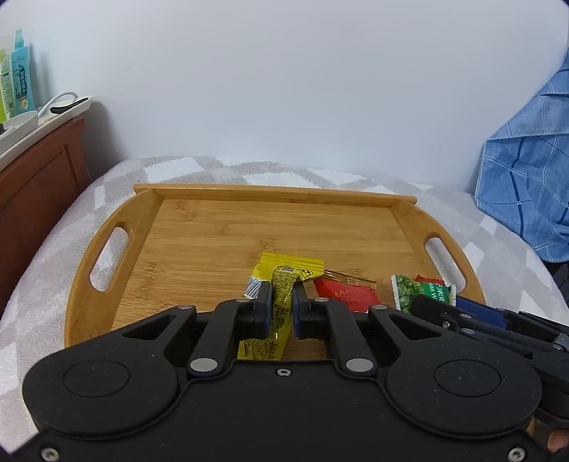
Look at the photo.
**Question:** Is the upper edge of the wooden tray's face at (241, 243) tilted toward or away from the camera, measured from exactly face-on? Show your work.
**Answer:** Normal (right, down, forward): x=0.10, y=-0.75, z=-0.66
Result: away

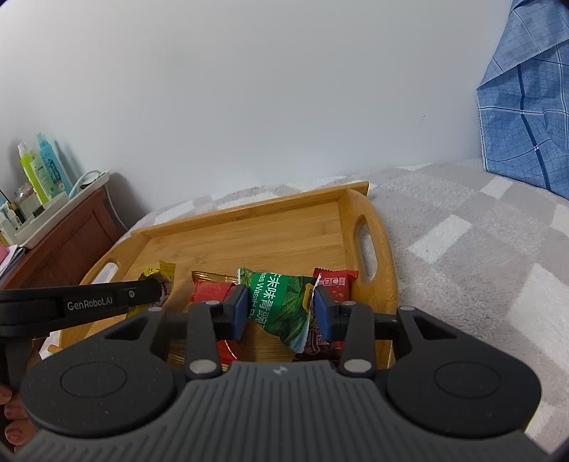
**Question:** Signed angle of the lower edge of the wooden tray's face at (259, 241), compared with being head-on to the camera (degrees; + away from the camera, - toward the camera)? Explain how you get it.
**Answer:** Normal (right, down, forward): x=-0.27, y=-0.78, z=-0.56
Result: -53

